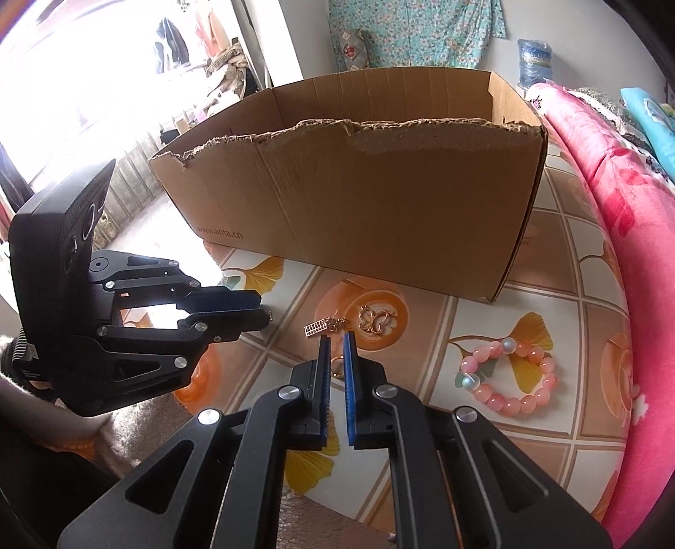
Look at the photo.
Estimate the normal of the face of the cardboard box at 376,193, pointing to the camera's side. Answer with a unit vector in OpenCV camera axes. [-0.41, 0.77, -0.50]
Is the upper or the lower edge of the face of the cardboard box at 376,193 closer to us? upper
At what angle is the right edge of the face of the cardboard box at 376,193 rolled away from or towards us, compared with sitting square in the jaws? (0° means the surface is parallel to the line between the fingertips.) towards by 24 degrees
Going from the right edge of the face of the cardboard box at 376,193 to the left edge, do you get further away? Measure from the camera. yes
